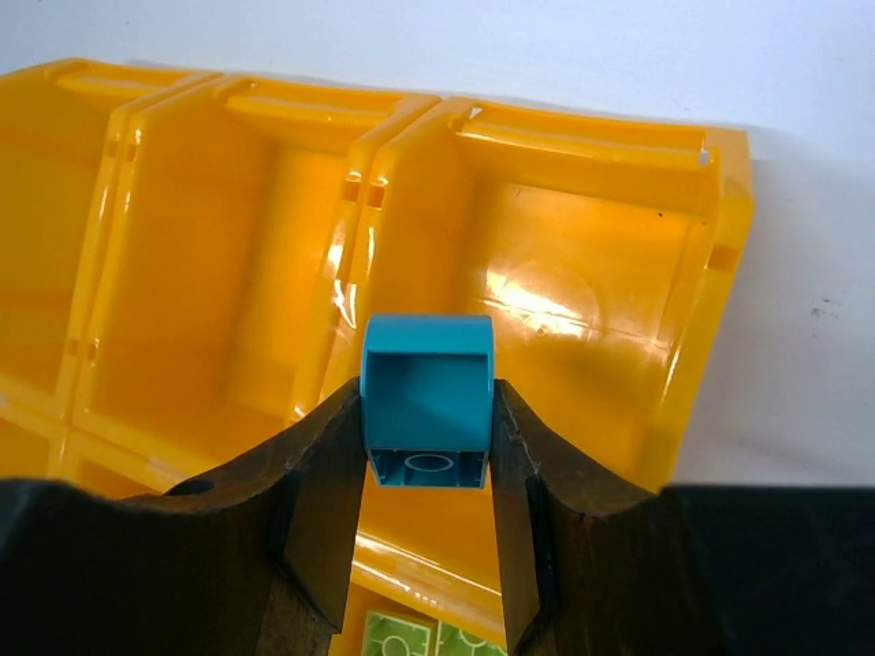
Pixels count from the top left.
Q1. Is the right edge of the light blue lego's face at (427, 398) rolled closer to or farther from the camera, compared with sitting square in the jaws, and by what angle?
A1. Farther from the camera by 1 degree

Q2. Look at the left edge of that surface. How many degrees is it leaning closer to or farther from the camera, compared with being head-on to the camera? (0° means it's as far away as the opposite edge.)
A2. Farther from the camera by 2 degrees

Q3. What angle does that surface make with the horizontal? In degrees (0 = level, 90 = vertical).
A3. 19 degrees

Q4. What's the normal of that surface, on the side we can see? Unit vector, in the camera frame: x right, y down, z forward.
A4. [-0.01, -0.04, -1.00]

